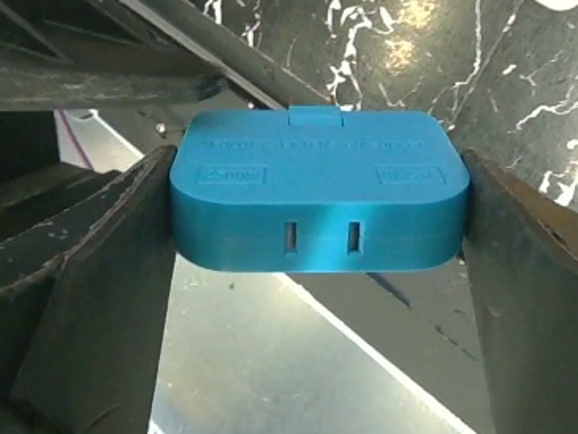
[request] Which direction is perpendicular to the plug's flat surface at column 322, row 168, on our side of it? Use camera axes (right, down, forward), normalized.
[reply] (0.02, -0.79, -0.62)
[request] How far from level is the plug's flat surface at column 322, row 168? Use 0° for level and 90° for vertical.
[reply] 86°
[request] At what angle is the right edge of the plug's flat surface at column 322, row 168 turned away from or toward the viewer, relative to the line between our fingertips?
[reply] Away from the viewer by 3°
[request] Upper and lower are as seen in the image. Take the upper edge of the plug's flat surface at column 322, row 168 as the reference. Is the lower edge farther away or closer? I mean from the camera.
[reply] Closer
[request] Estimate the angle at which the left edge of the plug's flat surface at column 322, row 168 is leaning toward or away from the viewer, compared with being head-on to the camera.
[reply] Toward the viewer by 4°
